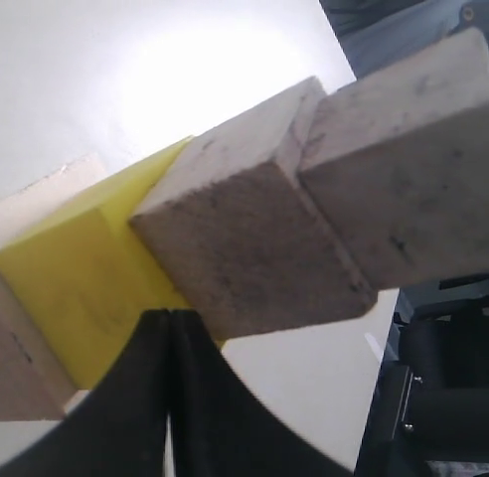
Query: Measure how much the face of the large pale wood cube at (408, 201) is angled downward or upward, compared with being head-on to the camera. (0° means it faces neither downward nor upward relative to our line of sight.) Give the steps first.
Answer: Normal (right, down, forward): (-0.30, 0.56, -0.77)
Result: downward by 30 degrees
